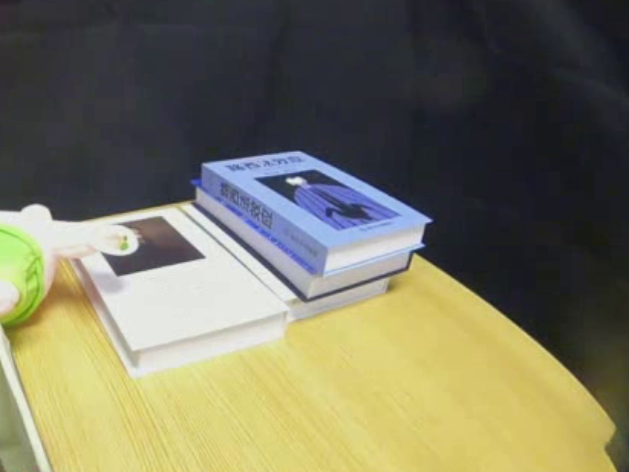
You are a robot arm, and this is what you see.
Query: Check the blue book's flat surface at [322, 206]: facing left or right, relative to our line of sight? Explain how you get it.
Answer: Normal (right, down, forward): (0.14, -0.87, -0.46)
Result: right
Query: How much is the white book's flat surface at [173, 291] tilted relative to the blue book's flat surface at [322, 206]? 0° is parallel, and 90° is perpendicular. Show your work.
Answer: Normal (right, down, forward): (0.17, -0.89, -0.43)
Other normal: (0.14, -0.87, -0.46)
Result: 3°
